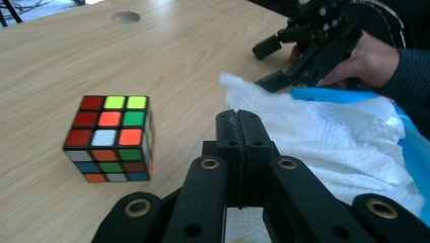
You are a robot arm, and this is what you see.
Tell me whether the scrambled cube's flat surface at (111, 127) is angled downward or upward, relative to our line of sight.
up
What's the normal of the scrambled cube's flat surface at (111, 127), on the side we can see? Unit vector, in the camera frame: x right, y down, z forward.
x=0.10, y=-0.62, z=-0.78
